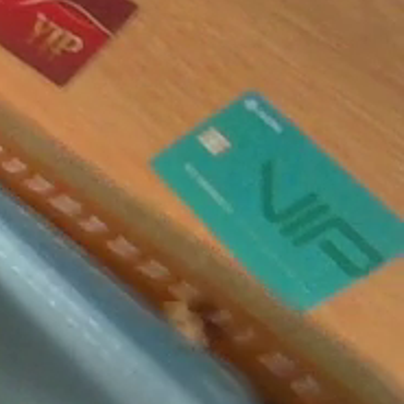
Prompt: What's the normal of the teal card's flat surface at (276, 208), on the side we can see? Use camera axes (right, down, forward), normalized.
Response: (-0.11, -0.29, -0.95)

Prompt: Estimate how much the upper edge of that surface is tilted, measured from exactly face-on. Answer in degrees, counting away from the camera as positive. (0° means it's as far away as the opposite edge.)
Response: 16

